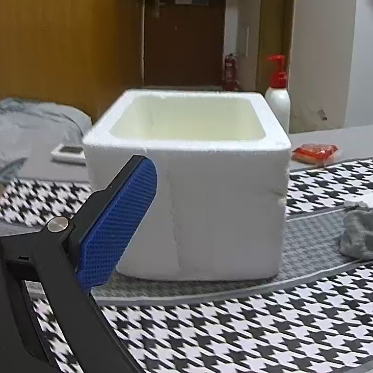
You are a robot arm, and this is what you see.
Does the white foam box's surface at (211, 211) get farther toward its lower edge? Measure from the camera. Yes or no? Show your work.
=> Normal (right, down, forward): [-0.05, 0.53, -0.84]
Result: yes
